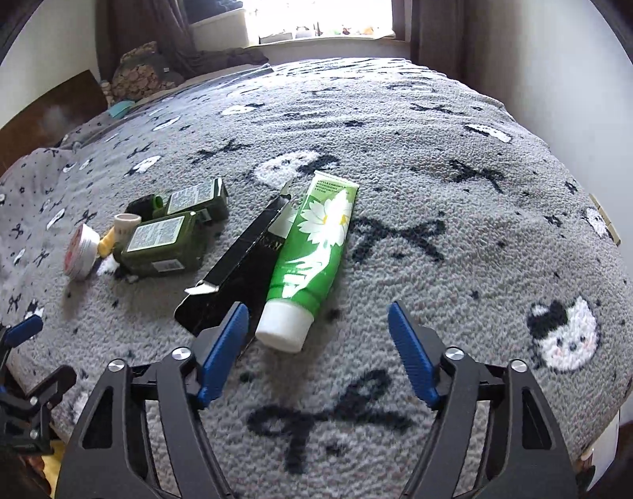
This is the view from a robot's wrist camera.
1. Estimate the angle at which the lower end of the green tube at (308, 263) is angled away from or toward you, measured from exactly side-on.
toward me by 45°
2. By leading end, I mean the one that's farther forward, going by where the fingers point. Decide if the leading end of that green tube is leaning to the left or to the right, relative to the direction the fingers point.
to the right
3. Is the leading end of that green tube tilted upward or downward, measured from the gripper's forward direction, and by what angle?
upward by 31°
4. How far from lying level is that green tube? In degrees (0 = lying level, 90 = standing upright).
6°
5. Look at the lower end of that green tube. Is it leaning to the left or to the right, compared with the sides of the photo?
to the left
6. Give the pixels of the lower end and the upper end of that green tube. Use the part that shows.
(277, 349) and (339, 177)
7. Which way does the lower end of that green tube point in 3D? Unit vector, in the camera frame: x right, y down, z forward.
(-0.25, 0.71, -0.67)
